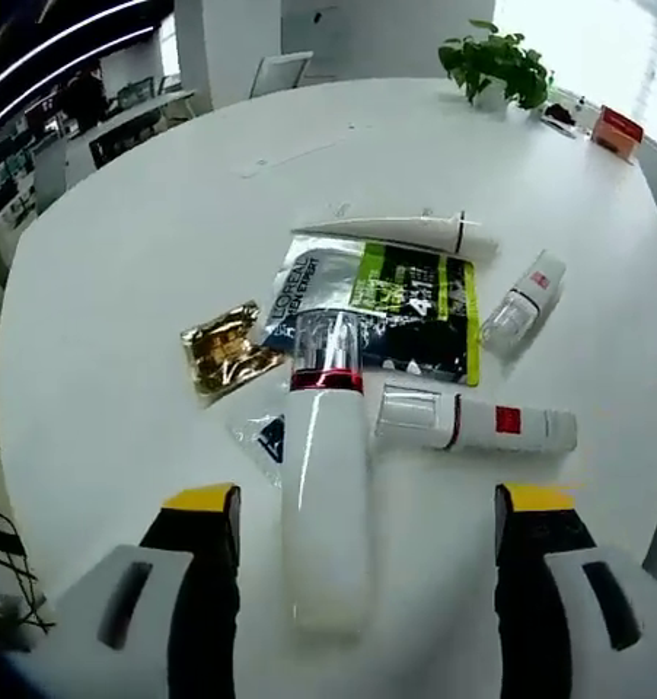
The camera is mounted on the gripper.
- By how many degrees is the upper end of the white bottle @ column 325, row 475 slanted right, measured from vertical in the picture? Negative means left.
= 0
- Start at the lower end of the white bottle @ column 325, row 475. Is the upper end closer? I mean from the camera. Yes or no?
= No.
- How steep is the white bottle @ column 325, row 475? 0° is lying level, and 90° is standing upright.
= 2°.
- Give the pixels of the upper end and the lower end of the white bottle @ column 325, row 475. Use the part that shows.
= column 330, row 311 and column 330, row 634
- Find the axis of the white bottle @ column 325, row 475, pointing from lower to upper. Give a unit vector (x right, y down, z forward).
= (0.04, -0.87, 0.50)
